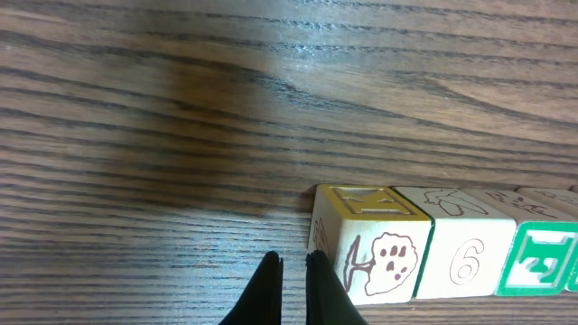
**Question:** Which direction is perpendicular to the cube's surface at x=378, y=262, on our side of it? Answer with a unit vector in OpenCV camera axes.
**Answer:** x=0.14, y=0.24, z=-0.96

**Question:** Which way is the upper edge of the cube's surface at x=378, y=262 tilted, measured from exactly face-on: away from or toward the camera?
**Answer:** Toward

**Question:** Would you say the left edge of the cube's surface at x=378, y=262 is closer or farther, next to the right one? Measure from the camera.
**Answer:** Closer

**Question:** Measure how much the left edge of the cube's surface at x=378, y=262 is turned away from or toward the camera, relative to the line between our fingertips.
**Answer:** Toward by 9°

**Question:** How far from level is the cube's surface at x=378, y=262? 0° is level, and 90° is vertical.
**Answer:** 3°

